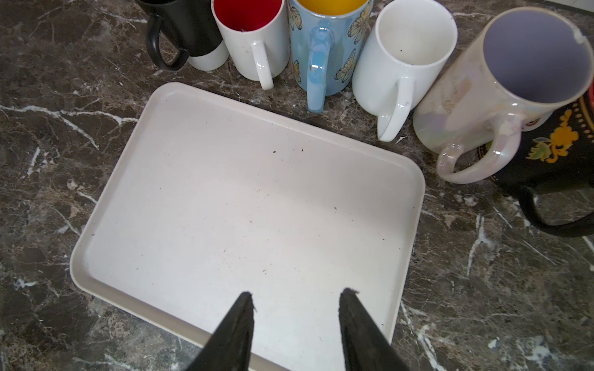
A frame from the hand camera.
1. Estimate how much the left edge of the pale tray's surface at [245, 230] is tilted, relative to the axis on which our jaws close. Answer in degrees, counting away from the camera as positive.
3
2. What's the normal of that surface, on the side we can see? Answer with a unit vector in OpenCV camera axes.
x=-0.04, y=-0.20, z=-0.98
